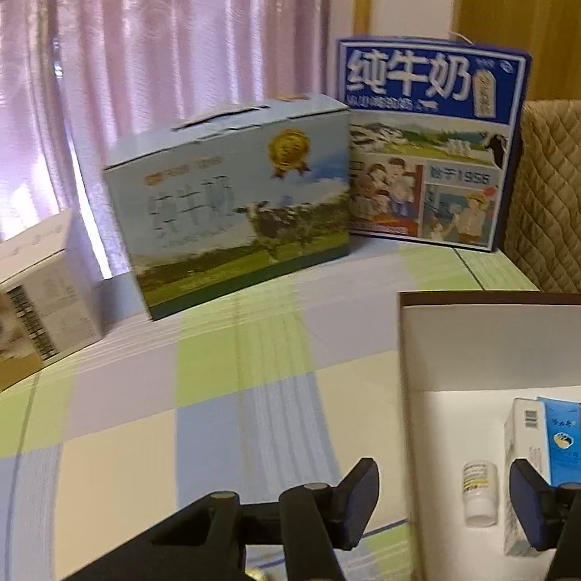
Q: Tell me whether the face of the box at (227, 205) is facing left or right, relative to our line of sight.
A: right
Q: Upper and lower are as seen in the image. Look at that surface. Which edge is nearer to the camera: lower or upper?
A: the upper edge
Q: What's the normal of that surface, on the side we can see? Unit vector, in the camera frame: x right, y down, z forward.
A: x=0.31, y=0.54, z=-0.79
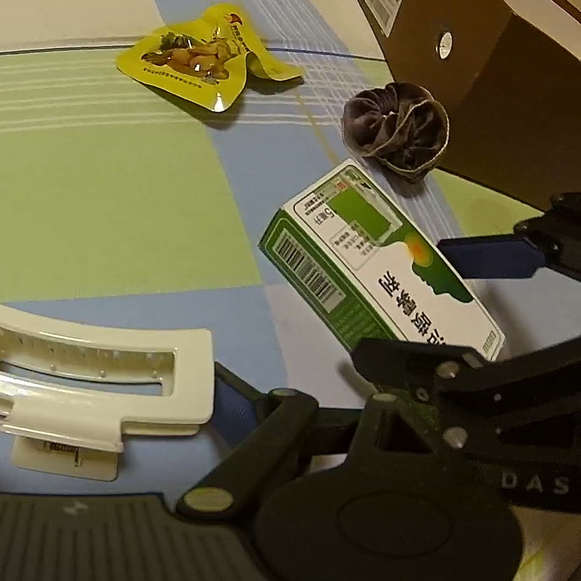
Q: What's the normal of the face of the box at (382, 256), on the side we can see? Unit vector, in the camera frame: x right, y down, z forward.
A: x=0.33, y=-0.43, z=-0.84
